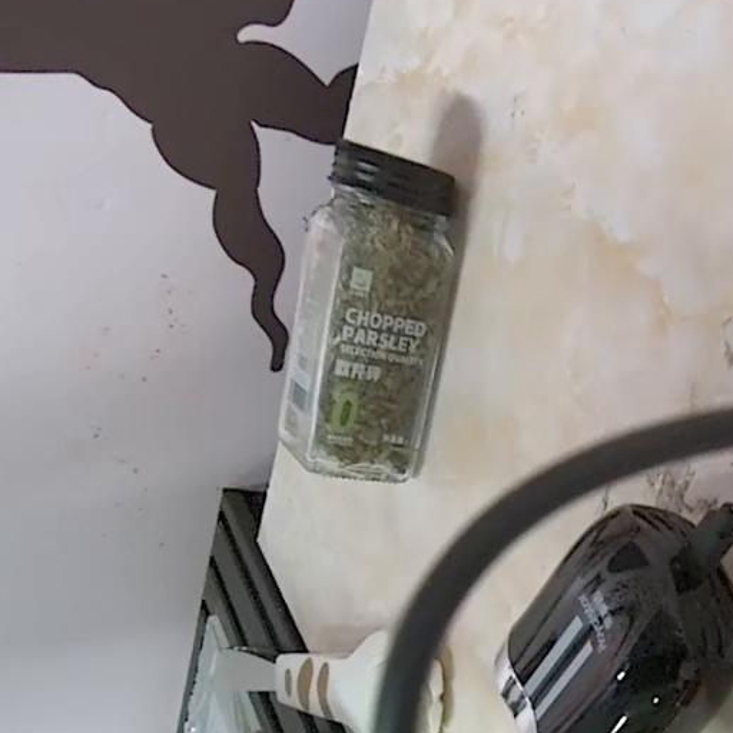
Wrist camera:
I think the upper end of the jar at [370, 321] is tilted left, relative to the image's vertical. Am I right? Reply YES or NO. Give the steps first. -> Ends: upper [397, 155]; lower [345, 478]
Result: NO
